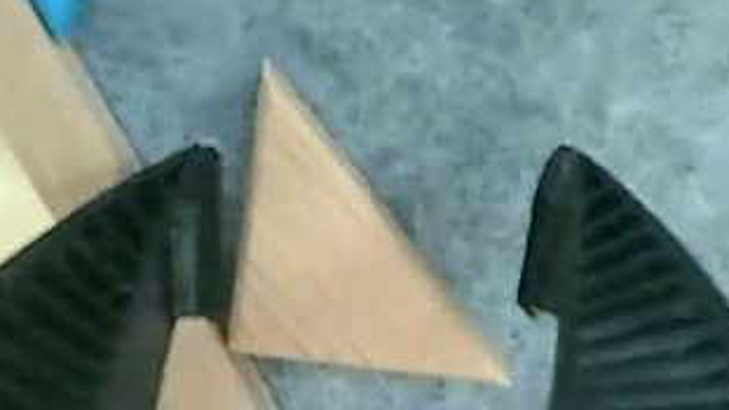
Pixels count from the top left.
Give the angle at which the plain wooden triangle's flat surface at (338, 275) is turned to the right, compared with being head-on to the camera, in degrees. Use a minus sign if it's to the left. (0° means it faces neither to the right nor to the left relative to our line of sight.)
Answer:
6
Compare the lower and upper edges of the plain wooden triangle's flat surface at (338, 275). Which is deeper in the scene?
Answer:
lower
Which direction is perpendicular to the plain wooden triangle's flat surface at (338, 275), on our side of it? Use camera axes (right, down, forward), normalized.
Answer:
x=0.12, y=0.28, z=-0.95
